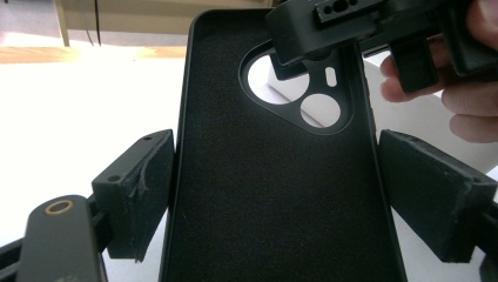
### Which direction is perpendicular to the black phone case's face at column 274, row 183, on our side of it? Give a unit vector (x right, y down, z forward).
(0.00, -0.44, -0.90)

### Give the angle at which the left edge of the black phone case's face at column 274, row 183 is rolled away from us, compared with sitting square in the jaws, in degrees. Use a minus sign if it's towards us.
0

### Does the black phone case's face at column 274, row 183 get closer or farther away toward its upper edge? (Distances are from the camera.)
Farther away

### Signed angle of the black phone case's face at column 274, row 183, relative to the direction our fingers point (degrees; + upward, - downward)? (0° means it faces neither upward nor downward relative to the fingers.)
44

